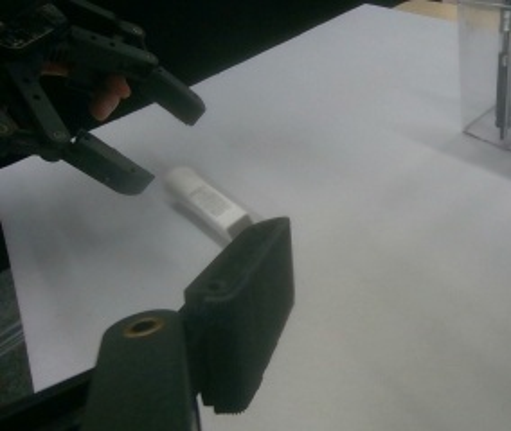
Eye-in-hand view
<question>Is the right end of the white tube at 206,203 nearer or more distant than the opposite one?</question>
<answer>nearer</answer>
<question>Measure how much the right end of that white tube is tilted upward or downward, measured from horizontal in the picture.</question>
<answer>downward by 39 degrees</answer>
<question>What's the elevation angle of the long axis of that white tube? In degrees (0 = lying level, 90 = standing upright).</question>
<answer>3 degrees</answer>
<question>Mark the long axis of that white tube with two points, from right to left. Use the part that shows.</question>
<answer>243,232 and 168,171</answer>
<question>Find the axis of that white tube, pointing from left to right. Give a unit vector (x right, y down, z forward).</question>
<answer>[0.55, 0.43, -0.72]</answer>
